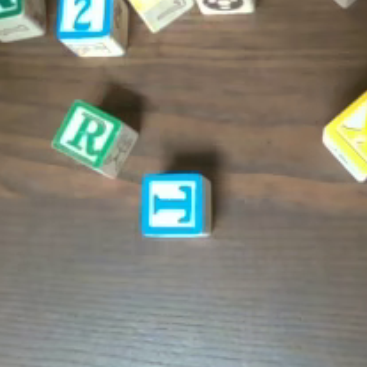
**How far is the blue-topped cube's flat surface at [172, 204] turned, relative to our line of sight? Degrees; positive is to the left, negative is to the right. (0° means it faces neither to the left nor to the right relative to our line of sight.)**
13

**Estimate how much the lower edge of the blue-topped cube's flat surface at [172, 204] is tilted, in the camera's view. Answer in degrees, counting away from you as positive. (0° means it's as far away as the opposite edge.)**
-4

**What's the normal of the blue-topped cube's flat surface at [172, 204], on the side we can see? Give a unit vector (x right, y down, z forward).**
[-0.21, -0.10, -0.97]

